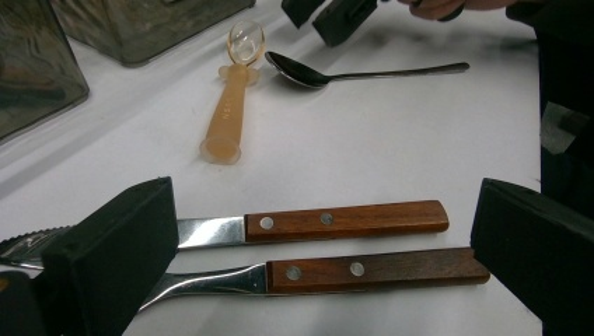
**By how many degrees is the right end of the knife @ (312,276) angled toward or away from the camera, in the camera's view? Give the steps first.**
Ends: right (487,264); left (142,288)
Axis, left to right (right, down, forward): (0.99, -0.03, 0.10)
Result: Away from the camera by 10 degrees.

